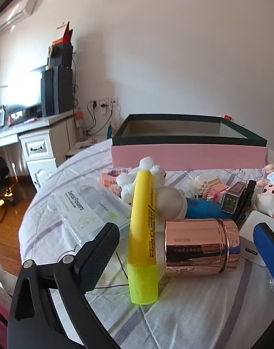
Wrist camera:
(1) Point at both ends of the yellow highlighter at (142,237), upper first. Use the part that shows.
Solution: (145,170) and (144,304)
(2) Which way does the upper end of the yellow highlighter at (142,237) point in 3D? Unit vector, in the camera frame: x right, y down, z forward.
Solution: x=0.10, y=-0.79, z=0.61
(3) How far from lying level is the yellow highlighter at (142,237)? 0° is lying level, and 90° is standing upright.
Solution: 23°.
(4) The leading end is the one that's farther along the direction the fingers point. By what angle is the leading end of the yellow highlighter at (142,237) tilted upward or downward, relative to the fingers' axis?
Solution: 37° up.
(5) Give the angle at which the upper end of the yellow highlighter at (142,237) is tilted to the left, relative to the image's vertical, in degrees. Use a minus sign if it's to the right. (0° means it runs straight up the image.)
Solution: -1
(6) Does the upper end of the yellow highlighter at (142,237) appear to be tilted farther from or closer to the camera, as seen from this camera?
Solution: Farther.
